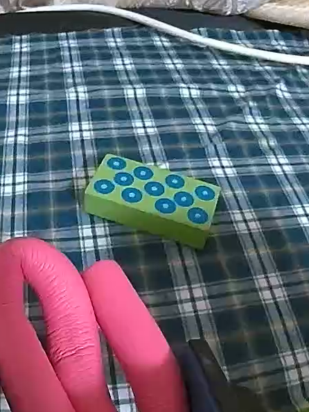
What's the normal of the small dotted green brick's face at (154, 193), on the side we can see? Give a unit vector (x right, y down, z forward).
x=0.12, y=-0.66, z=-0.74
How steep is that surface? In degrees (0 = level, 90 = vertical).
1°.
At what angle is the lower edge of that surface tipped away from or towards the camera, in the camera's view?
Towards the camera by 43°.
